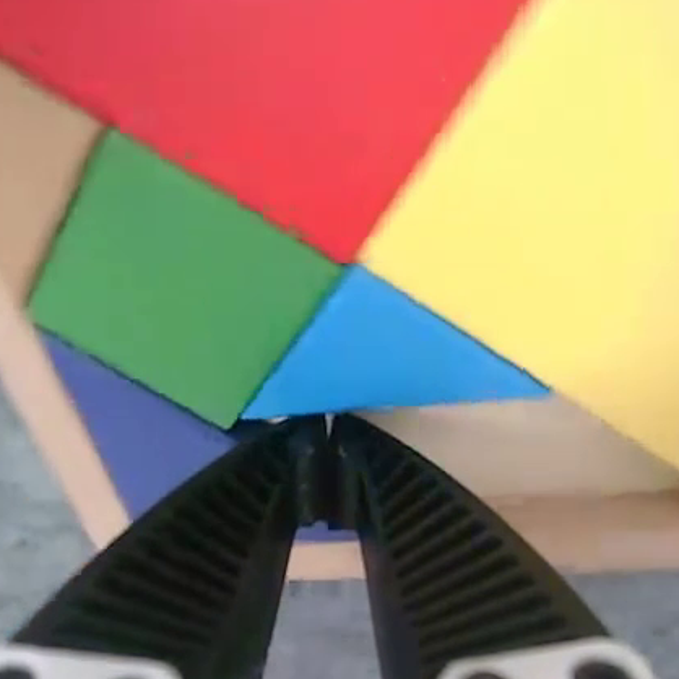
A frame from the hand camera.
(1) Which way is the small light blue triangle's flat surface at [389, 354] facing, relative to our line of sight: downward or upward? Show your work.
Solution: Normal (right, down, forward): (-0.11, 0.54, -0.83)
Result: Down.
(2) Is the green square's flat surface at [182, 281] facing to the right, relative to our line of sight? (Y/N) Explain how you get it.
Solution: Normal (right, down, forward): (-0.13, 0.53, -0.84)
Result: N
